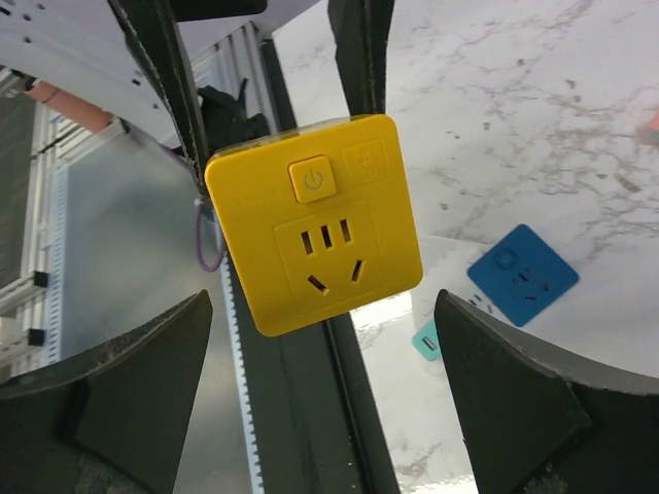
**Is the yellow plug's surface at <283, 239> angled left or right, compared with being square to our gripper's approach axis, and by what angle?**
Right by 16°.

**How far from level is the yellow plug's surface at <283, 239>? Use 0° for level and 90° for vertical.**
51°.

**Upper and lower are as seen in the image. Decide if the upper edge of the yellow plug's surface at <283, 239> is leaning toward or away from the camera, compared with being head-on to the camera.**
Toward.

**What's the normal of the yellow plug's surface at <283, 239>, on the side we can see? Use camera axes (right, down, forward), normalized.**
(0.23, 0.25, -0.94)

